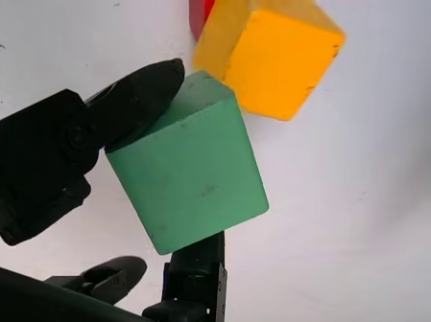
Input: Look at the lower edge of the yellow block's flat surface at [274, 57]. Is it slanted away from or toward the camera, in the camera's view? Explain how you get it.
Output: Normal (right, down, forward): x=0.19, y=0.66, z=-0.73
Result: away
